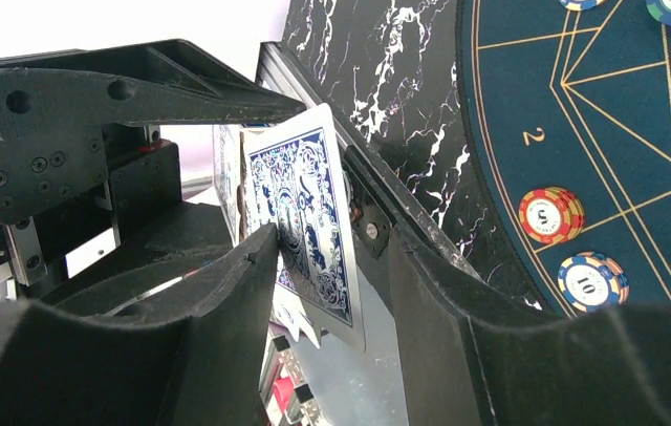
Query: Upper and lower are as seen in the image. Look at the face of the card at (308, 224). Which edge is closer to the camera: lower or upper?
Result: the upper edge
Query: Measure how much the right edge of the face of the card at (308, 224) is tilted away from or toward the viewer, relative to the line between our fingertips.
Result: 61° toward the viewer
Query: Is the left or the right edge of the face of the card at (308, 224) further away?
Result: the left edge
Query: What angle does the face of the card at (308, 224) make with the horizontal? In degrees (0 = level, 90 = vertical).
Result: 2°
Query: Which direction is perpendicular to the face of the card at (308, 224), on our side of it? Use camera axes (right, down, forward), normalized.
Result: (-0.87, 0.20, -0.45)
